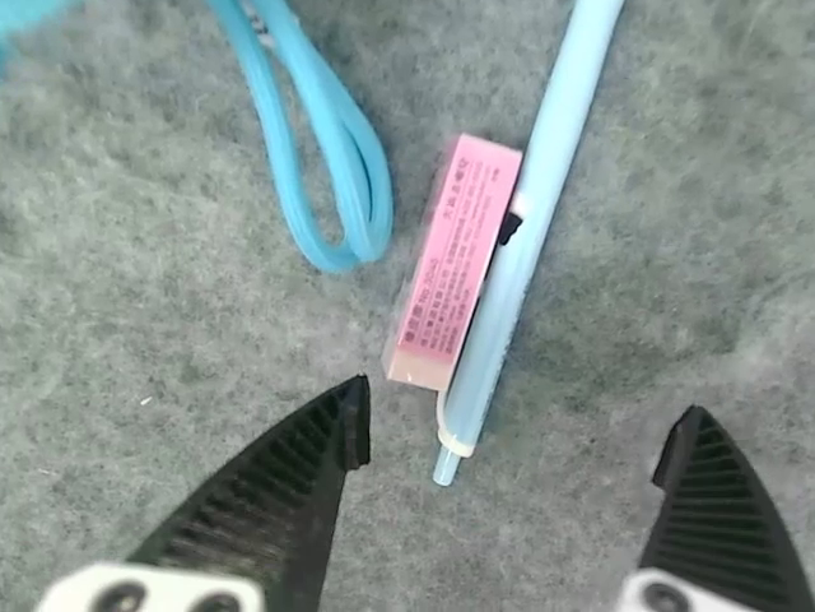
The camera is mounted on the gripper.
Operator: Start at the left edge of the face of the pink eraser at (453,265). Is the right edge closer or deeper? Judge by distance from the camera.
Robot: deeper
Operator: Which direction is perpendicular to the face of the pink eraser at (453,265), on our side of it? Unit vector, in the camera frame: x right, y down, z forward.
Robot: x=0.11, y=0.18, z=-0.98
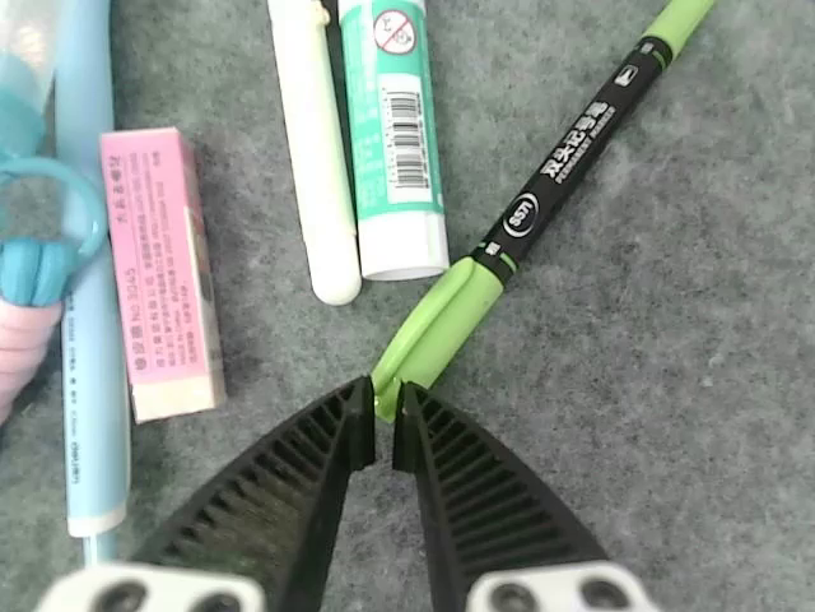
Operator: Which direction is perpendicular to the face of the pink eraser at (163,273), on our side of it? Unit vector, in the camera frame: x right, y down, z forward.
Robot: x=0.14, y=-0.07, z=-0.99
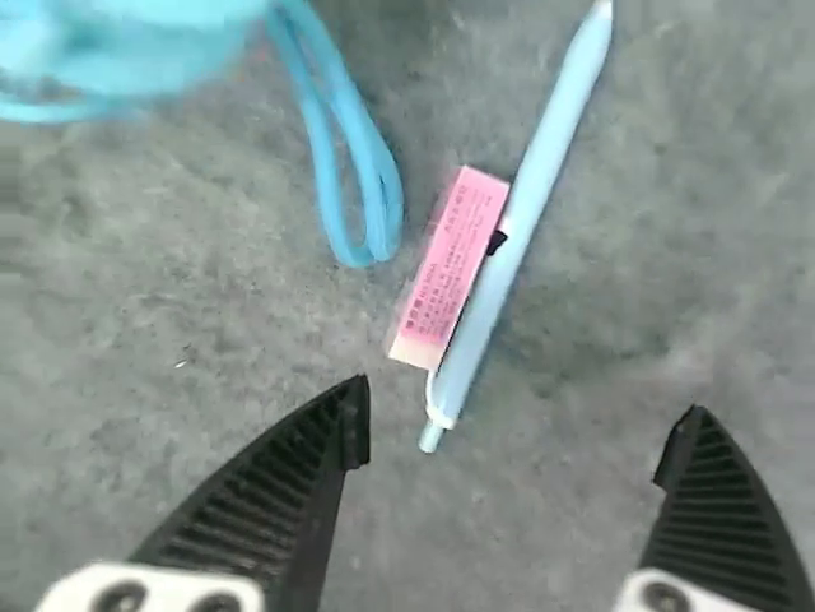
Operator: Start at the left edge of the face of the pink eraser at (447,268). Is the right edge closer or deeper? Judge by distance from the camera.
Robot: deeper
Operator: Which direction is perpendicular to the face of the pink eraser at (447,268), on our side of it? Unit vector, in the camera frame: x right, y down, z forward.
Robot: x=0.15, y=0.15, z=-0.98
